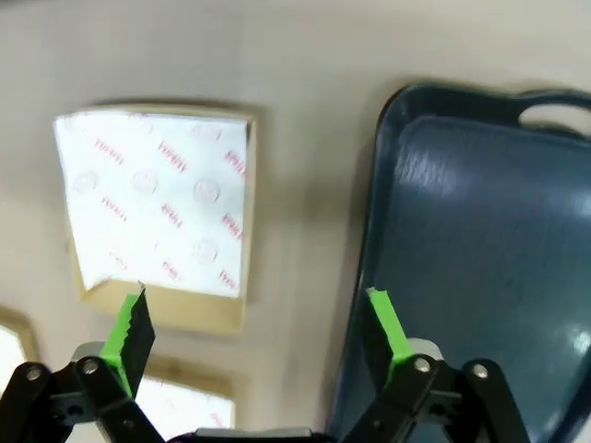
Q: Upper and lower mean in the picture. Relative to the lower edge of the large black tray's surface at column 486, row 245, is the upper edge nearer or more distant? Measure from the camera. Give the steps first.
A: Normal (right, down, forward): x=-0.04, y=0.30, z=-0.95
Result: nearer
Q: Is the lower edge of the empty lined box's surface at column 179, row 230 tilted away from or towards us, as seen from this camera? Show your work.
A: Normal (right, down, forward): x=-0.04, y=0.31, z=-0.95
Result: away
